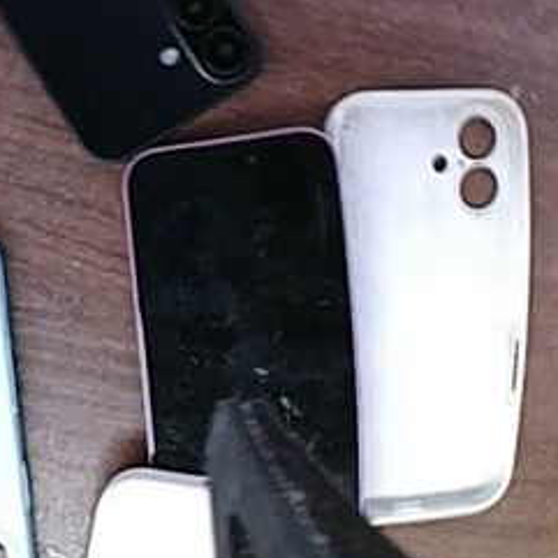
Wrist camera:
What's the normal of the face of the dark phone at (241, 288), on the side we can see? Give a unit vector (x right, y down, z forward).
(0.06, 0.12, -0.99)
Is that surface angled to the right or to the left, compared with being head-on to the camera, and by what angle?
Right by 1°
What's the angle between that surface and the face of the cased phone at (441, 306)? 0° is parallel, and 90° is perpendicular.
8°
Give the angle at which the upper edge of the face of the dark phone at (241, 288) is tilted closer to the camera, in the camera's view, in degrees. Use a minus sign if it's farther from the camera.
7
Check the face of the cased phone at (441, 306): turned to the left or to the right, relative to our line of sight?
Right
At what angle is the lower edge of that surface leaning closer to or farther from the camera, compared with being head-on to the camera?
Farther by 7°
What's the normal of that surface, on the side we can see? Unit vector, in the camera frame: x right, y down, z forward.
(0.19, 0.08, -0.98)
